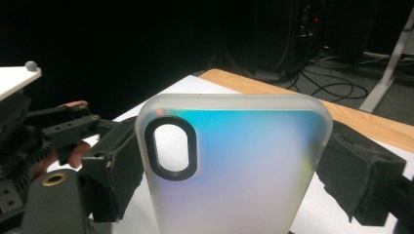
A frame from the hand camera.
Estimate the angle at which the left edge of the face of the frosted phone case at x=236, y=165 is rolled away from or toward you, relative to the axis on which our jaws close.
0 deg.

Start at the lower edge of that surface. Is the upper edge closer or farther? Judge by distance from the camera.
Closer.

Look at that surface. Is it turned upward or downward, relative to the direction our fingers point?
Down.

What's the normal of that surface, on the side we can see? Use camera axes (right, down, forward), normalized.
[0.01, 0.49, -0.87]

